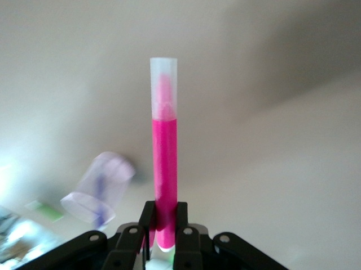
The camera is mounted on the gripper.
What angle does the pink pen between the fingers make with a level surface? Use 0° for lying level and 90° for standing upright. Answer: 28°
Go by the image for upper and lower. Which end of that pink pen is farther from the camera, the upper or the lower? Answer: lower
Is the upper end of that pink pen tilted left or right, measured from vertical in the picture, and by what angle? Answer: 1° left
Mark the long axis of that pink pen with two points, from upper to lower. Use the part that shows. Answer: (163, 58) and (167, 251)
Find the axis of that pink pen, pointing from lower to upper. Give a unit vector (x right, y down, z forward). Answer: (0.00, -0.96, -0.29)
